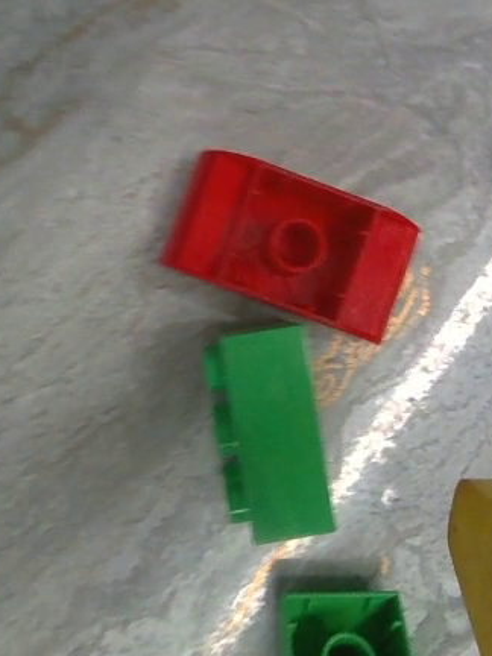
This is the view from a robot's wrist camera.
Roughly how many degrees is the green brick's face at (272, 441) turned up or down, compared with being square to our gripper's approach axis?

Up by 25°.

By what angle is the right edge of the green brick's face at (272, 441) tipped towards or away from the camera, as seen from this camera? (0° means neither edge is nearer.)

Away by 6°.

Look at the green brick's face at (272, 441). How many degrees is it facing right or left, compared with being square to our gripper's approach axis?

0°.

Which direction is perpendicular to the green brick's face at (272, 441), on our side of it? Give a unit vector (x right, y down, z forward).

x=0.06, y=0.06, z=-1.00

